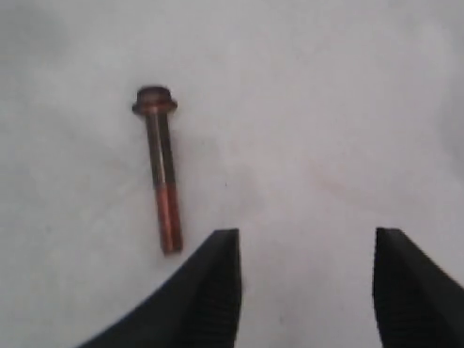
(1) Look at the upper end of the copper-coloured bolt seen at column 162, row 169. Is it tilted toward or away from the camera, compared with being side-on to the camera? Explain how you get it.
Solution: Ends: upper column 151, row 85; lower column 173, row 254
Axis, lower to upper (right, down, forward): x=-0.16, y=-0.98, z=0.12
Result: Away from the camera.
